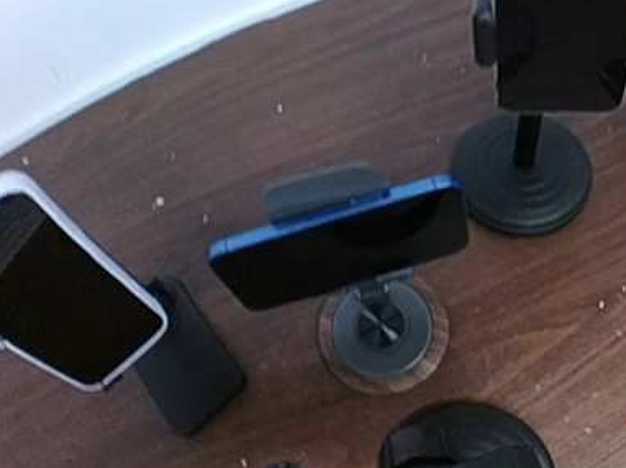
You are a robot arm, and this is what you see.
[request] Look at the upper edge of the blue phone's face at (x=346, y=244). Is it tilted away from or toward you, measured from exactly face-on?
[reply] toward me
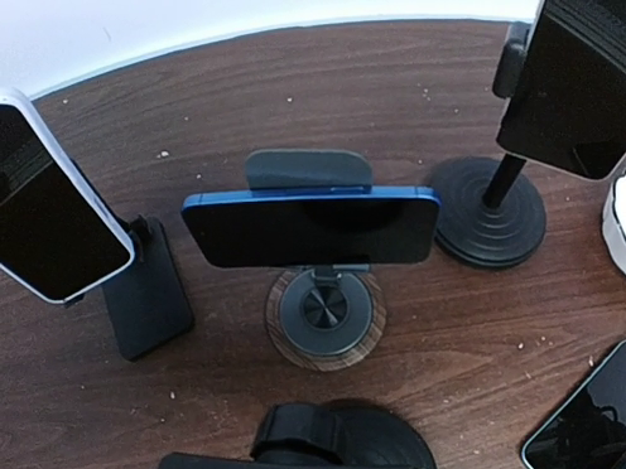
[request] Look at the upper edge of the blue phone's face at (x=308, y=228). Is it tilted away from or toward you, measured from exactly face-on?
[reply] toward me
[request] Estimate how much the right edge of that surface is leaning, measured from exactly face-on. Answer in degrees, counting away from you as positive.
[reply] -6
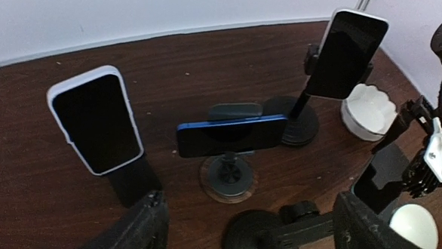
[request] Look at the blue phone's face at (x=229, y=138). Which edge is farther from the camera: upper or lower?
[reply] the lower edge
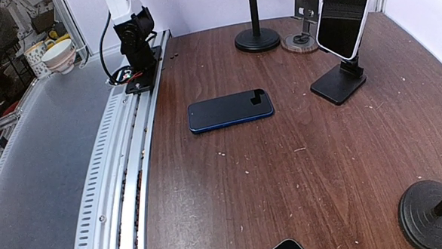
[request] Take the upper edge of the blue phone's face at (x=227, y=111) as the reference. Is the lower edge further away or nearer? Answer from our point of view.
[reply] nearer
